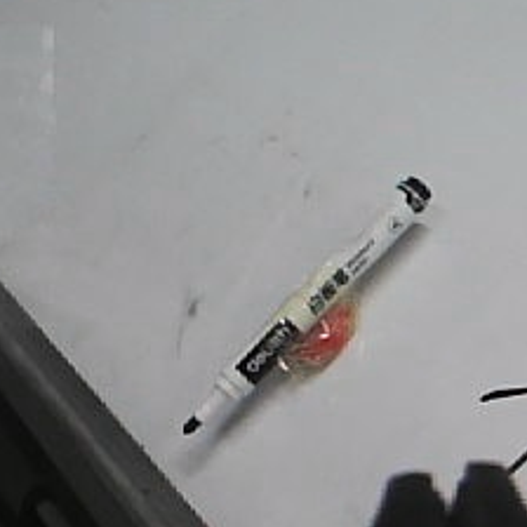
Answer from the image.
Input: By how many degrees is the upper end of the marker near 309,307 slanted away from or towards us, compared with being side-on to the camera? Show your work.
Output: Ends: upper 427,187; lower 185,432
Axis, lower to upper (right, down, forward): x=0.70, y=-0.70, z=0.12
Result: 7 degrees away.
